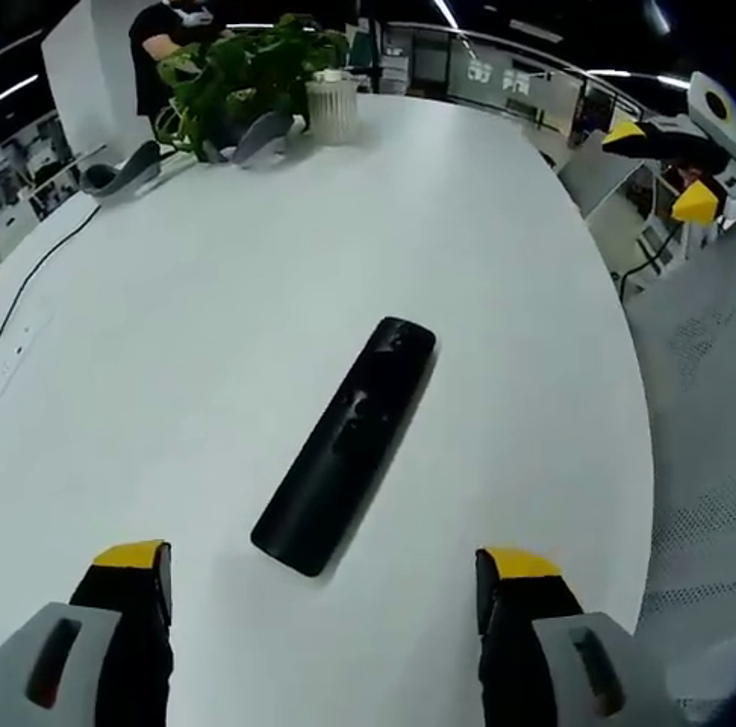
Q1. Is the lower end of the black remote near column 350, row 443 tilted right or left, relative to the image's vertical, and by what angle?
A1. 28 degrees left

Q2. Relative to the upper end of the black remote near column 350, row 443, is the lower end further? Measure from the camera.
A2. no

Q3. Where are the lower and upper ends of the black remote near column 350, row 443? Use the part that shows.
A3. column 282, row 562 and column 413, row 322

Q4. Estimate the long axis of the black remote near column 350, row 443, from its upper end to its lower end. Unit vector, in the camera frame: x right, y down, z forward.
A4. x=-0.42, y=0.74, z=-0.52

